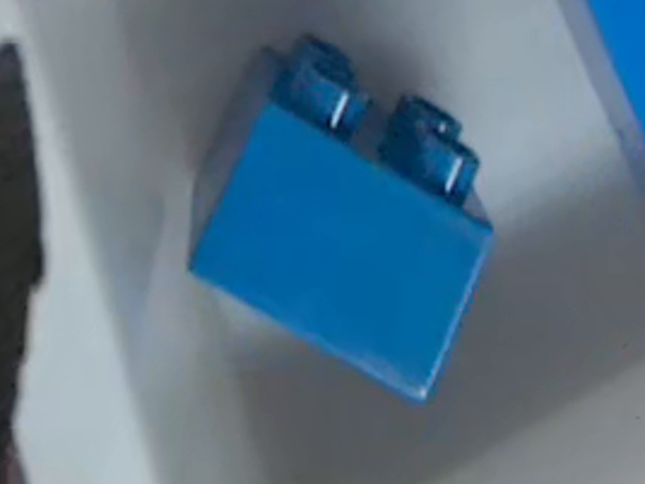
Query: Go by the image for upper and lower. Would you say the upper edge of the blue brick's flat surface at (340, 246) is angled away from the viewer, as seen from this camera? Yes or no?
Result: No.
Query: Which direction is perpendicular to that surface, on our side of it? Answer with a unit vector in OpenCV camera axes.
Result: x=0.05, y=0.26, z=-0.96
